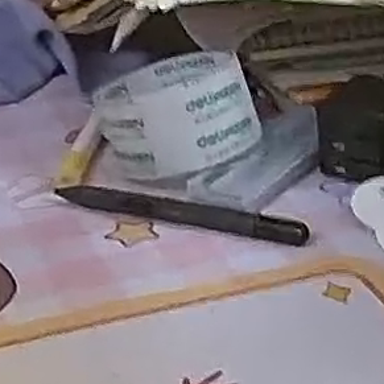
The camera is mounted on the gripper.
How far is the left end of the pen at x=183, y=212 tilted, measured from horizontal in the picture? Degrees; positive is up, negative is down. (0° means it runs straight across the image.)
10
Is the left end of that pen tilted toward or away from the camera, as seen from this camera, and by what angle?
27° away from the camera
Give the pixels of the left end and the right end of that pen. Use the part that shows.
x=54, y=191 and x=310, y=237
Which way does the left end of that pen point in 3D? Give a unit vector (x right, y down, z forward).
(-0.89, -0.12, 0.44)
